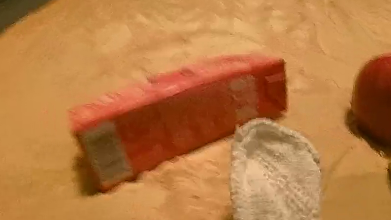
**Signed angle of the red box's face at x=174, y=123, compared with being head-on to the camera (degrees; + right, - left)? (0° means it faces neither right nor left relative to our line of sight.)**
20

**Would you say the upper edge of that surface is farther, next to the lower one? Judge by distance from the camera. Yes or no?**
No

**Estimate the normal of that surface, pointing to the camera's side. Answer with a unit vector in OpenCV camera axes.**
x=0.38, y=0.21, z=-0.90

